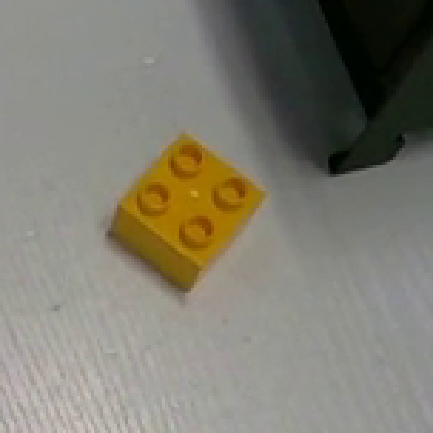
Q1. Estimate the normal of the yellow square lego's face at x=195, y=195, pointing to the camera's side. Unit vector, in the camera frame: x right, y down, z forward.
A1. (0.18, -0.39, -0.90)

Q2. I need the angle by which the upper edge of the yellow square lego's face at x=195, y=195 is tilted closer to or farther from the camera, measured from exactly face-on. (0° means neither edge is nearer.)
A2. farther by 24 deg

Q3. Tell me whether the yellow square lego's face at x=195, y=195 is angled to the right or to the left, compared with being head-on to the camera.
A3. right

